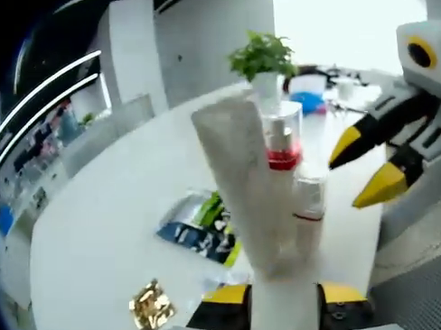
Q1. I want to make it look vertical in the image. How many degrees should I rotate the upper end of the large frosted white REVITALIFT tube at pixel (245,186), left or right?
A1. Turn it 15° right.

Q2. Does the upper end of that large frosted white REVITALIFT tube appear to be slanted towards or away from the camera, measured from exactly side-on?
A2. Towards.

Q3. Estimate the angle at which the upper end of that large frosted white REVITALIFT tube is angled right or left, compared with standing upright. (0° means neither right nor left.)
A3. 2° left.

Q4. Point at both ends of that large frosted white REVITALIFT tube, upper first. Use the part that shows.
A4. (224,98) and (269,274)

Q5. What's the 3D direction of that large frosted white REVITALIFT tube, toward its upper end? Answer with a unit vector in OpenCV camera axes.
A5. [-0.27, -0.85, -0.45]

